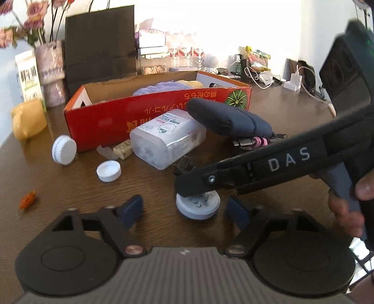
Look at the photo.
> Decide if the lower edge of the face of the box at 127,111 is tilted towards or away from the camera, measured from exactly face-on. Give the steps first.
Normal (right, down, forward): [0.42, 0.53, -0.74]
Result: away from the camera
